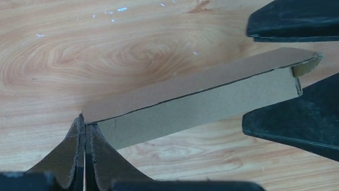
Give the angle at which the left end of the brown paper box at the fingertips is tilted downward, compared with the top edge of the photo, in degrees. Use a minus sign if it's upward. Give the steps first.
Ends: left 88,132; right 324,61
Result: 17
